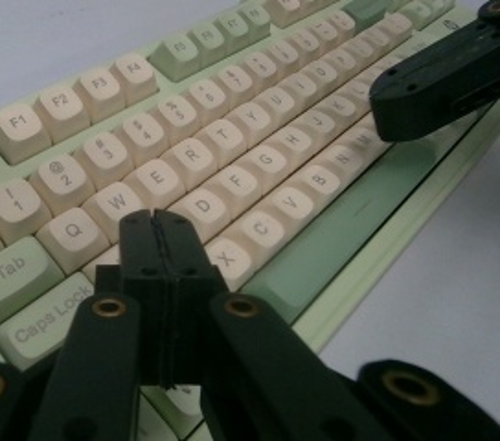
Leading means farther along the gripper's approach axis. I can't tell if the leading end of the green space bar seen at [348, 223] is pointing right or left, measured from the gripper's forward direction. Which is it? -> right
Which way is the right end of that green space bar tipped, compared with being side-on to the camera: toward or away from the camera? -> away
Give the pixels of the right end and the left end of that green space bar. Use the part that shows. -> [456, 117] and [260, 309]
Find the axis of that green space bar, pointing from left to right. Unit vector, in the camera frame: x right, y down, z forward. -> [0.58, -0.50, 0.64]
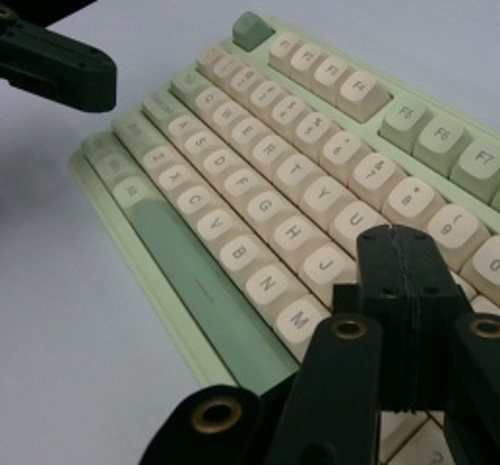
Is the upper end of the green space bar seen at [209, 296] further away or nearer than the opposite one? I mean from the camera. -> further away
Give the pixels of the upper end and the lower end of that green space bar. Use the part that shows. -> [139, 203] and [277, 385]
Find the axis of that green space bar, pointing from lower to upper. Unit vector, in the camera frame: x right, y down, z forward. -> [-0.51, -0.55, 0.66]
